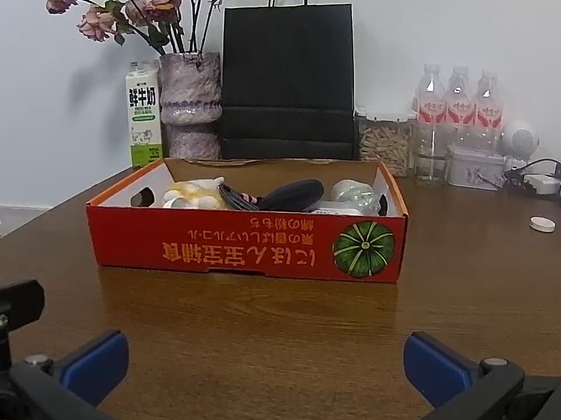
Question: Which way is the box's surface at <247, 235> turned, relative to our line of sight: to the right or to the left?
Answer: To the left.

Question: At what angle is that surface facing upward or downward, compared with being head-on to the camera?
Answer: Downward by 26°.

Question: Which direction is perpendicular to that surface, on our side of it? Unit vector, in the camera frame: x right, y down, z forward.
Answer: (-0.11, 0.38, -0.92)

